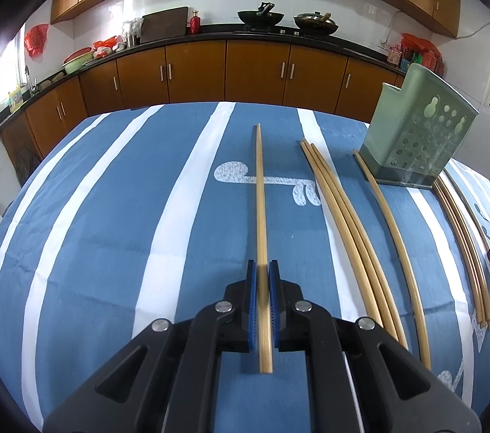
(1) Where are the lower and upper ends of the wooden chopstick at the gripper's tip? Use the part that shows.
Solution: (266, 373) and (258, 123)
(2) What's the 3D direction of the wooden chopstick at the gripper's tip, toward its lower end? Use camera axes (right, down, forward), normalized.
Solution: x=-0.03, y=0.78, z=-0.63
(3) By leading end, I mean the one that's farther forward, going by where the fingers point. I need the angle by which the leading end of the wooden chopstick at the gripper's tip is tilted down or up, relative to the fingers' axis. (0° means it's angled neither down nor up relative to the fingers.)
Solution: 36° up.
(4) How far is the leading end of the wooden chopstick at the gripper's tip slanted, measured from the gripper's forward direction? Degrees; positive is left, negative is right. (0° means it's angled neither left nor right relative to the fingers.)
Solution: 2
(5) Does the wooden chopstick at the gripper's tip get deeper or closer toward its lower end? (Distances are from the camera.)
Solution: Closer.
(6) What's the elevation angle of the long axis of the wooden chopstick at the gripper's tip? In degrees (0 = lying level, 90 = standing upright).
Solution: 0°.
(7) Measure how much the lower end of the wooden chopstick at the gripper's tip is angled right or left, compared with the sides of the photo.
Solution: 2° right.
